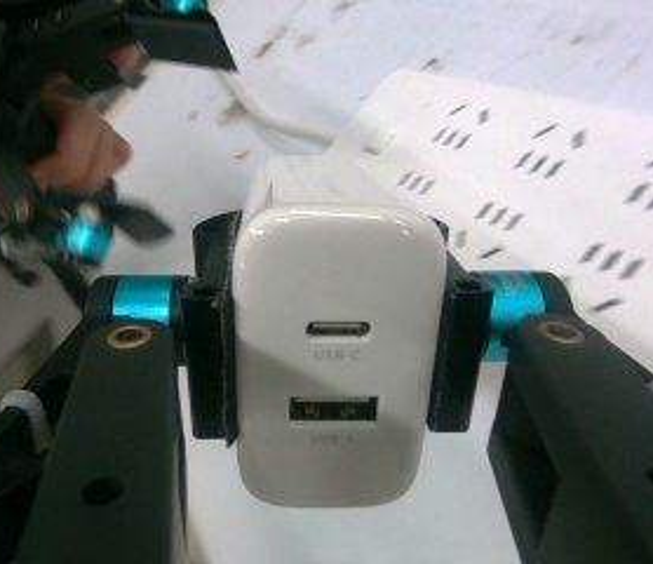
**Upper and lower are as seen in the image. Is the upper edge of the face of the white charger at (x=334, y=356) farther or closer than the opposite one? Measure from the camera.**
Closer.

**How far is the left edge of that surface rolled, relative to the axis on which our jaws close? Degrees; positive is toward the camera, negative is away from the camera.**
-2

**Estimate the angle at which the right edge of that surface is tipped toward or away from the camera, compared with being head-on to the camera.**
Away from the camera by 5°.

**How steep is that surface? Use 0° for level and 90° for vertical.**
57°.

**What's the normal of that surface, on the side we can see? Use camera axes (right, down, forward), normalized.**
x=0.07, y=0.31, z=-0.95

